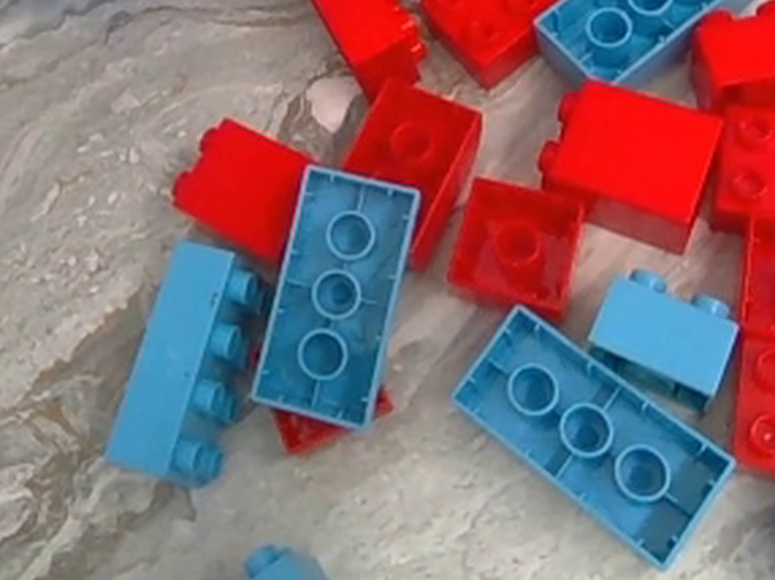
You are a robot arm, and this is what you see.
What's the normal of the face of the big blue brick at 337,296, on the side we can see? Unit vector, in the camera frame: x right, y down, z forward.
x=-0.16, y=-0.04, z=-0.99
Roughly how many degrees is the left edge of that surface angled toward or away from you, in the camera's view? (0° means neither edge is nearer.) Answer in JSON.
{"direction": "away", "degrees": 12}
